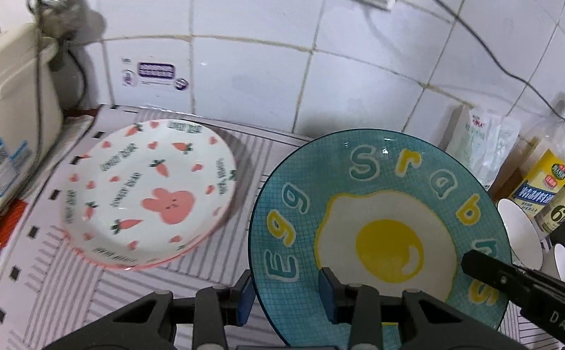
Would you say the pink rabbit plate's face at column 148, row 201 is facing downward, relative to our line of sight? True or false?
false
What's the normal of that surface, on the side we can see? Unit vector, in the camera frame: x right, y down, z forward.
(0.14, -0.67, -0.73)
